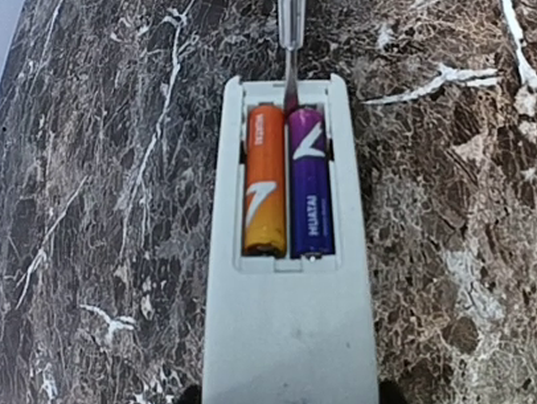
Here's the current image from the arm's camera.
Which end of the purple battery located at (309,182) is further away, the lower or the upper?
upper
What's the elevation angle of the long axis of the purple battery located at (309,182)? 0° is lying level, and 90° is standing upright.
14°
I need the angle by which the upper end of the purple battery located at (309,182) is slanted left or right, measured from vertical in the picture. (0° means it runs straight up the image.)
4° left
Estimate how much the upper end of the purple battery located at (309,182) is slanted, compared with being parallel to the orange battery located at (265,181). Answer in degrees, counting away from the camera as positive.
-1
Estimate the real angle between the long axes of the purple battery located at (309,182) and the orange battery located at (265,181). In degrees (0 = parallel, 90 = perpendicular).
1°
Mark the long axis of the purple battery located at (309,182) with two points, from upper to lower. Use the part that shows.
(304,107) and (314,257)
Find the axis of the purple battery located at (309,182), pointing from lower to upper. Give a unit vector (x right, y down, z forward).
[-0.01, -0.87, 0.49]
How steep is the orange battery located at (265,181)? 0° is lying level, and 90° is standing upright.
15°
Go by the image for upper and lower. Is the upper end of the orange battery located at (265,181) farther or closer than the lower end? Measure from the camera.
farther
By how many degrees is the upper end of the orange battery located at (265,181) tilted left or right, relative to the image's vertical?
0°
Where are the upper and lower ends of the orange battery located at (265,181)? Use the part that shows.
(265,105) and (266,257)
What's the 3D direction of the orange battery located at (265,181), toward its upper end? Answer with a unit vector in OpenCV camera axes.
[-0.01, -0.87, 0.50]
